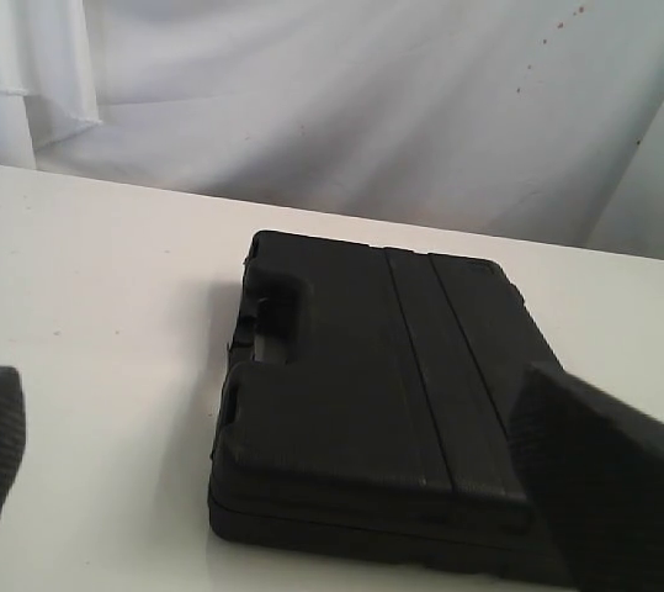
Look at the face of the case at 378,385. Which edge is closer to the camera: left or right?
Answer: Left
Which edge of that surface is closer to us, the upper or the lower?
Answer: Lower
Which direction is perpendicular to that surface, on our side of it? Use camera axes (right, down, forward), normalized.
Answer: x=0.18, y=-0.85, z=-0.49
